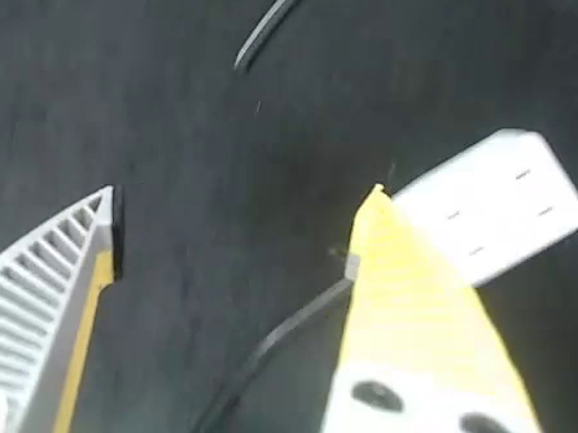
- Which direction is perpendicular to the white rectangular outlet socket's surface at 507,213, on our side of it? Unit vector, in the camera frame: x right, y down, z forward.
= (0.09, 0.15, -0.98)
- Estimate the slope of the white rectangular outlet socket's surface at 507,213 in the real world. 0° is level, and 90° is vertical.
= 4°
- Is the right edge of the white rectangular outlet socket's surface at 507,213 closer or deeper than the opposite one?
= deeper
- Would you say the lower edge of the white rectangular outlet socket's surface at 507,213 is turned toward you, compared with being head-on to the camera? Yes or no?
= no
